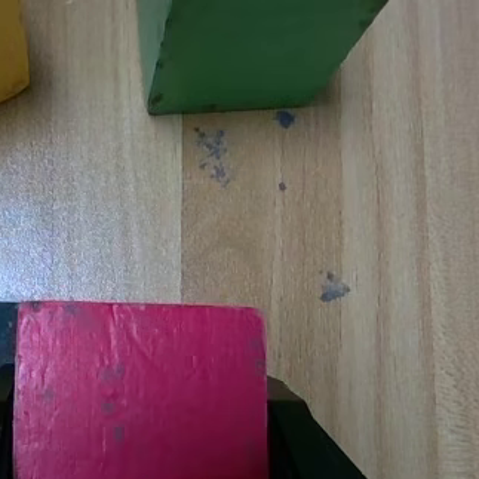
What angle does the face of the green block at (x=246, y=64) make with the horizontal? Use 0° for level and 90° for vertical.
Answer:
84°
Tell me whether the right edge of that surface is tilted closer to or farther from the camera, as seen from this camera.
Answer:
Farther
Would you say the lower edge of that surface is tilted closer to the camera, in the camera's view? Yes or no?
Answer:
No
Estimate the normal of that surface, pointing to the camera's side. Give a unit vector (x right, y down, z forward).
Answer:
[0.15, 0.91, -0.39]
